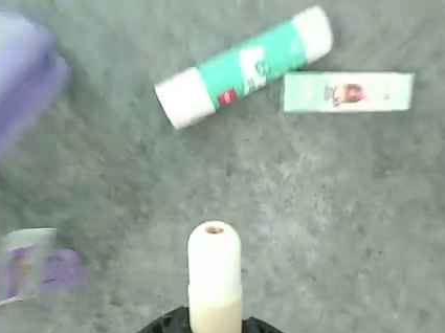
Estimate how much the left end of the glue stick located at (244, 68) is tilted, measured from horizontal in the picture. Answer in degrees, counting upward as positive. -27
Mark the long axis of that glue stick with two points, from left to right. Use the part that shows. (164, 109) and (330, 25)
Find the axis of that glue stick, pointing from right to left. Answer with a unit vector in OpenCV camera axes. (-0.90, 0.44, 0.04)
